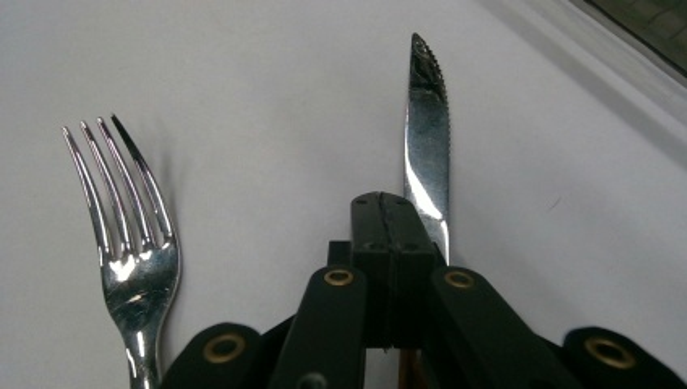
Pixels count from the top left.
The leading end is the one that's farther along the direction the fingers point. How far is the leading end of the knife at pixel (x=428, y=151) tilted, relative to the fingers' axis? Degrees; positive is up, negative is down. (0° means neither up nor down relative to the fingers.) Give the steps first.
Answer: Ends: upper (x=421, y=33); lower (x=435, y=261)
Axis, lower to upper (right, down, forward): [0.03, -0.94, 0.35]
Fingers: [-0.01, -0.31, 0.95]
Result: 52
